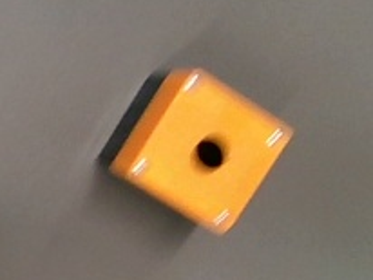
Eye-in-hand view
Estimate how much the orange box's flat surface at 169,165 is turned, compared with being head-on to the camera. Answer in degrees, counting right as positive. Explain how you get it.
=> Normal (right, down, forward): (0.41, 0.08, -0.91)
Result: 23
